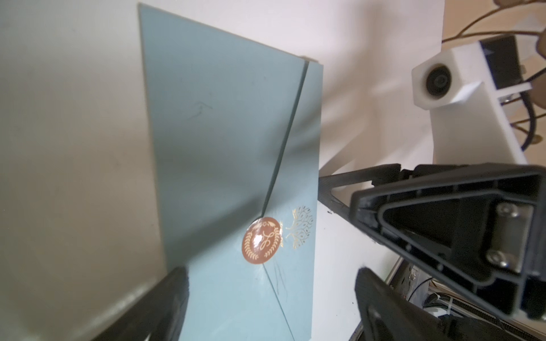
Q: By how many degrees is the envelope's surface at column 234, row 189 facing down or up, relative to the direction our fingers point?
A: up by 15°
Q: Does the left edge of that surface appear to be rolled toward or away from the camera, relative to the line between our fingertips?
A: toward
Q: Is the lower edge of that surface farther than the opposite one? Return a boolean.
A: true
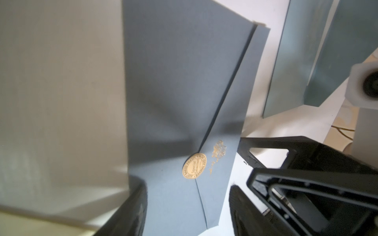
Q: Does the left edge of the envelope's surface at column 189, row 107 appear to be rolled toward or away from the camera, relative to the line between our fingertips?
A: toward
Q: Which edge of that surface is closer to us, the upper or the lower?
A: upper
